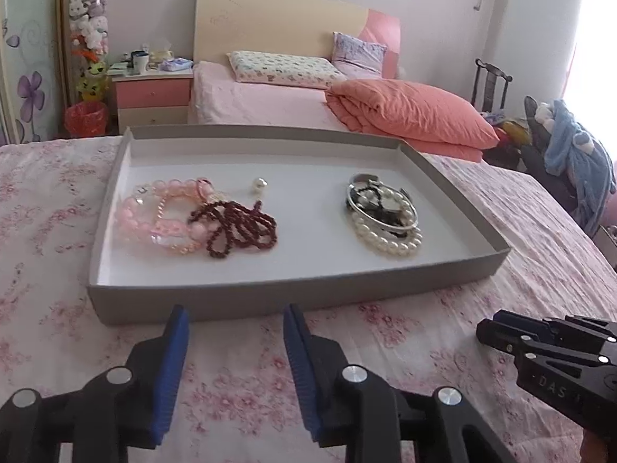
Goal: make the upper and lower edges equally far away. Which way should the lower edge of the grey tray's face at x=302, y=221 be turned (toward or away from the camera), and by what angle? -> turn it away from the camera by 51 deg
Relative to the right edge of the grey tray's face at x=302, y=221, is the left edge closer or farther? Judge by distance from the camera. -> closer
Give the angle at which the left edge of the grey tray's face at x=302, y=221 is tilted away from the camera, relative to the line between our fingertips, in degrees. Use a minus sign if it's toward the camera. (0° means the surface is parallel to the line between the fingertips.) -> -5
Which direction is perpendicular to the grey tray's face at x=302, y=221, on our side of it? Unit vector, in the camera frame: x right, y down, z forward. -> (0.24, -0.74, -0.63)
